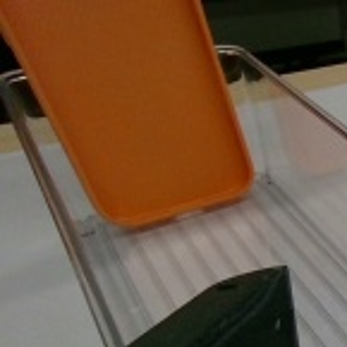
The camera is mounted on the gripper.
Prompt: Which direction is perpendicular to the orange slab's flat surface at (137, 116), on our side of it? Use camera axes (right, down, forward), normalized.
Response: [0.14, 0.15, -0.98]

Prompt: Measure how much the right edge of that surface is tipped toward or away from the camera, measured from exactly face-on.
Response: Away by 6 degrees.

